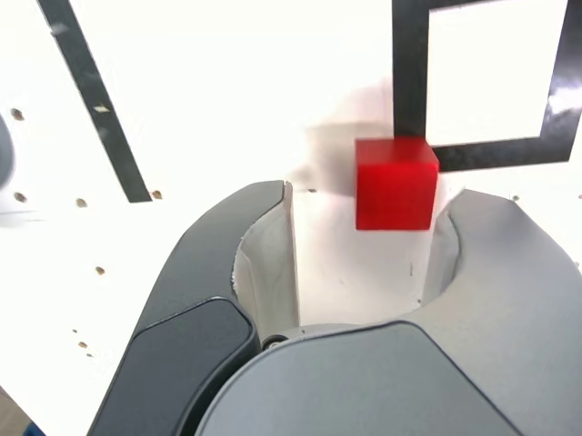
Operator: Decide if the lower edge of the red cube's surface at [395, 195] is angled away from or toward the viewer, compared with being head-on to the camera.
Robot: Away.
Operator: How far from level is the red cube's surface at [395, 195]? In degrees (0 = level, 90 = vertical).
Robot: 2 deg.
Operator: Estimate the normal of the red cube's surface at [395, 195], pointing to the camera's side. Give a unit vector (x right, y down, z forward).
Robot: x=-0.15, y=0.50, z=-0.85
